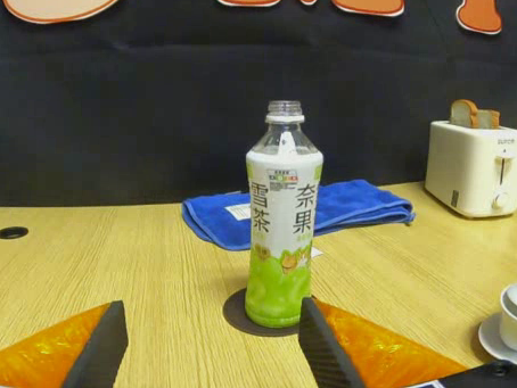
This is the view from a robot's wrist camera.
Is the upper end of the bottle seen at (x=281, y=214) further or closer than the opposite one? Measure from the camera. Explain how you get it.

Ends: upper (x=283, y=100); lower (x=272, y=327)
Axis, lower to upper (right, down, forward): (0.01, -0.97, -0.24)
Result: closer

